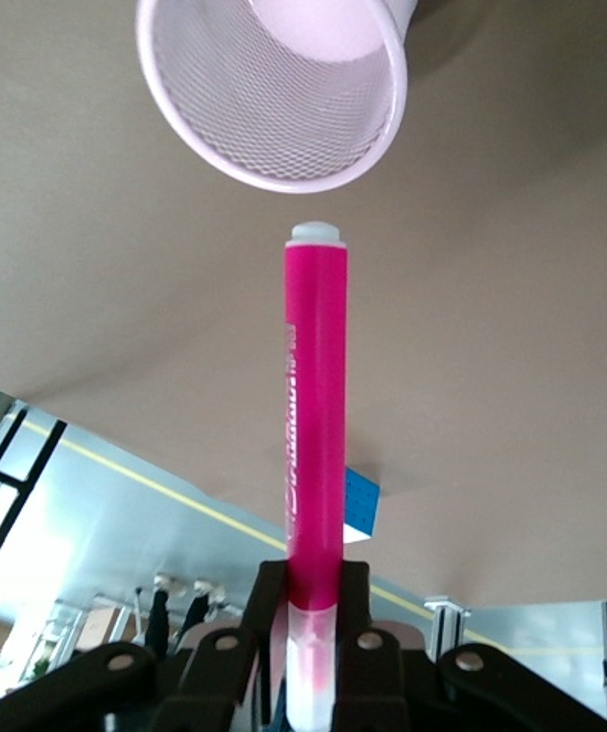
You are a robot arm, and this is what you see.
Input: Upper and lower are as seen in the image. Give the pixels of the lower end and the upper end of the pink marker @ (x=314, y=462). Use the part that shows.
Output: (x=309, y=731) and (x=318, y=223)
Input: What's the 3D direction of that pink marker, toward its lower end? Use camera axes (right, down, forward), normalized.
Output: [-0.01, 0.98, 0.17]
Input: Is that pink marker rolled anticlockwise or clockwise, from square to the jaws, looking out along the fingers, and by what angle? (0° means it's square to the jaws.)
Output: 3 degrees clockwise
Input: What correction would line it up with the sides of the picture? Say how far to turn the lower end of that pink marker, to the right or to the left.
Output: turn it 1 degree to the right
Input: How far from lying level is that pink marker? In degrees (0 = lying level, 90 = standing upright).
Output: 44 degrees
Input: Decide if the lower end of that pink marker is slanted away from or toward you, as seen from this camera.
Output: away from me
